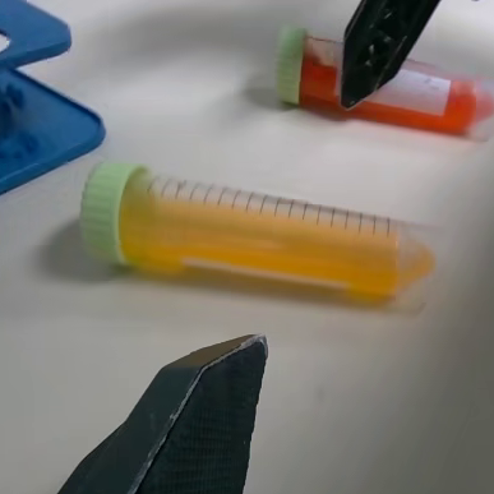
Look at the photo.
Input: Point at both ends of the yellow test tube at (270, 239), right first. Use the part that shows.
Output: (433, 265) and (81, 210)
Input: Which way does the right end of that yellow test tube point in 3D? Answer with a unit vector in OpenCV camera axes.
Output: (0.98, 0.14, -0.15)
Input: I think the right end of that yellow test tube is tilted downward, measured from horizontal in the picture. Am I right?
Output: yes
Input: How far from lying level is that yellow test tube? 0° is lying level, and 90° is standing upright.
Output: 2°
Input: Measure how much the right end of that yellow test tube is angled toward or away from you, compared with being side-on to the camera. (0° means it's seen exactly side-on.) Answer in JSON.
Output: {"direction": "toward", "degrees": 7}
